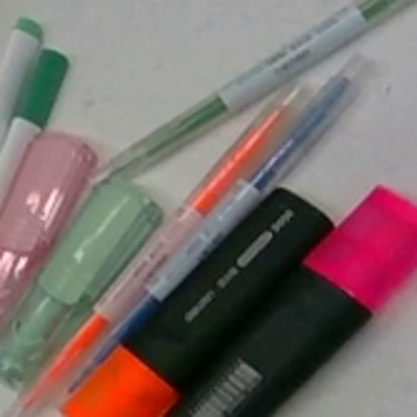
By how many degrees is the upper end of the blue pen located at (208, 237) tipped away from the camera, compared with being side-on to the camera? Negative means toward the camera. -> 8
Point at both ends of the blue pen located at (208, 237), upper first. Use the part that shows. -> (370, 63) and (68, 388)
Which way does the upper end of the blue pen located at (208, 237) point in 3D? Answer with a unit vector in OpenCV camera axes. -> x=0.64, y=-0.75, z=0.15
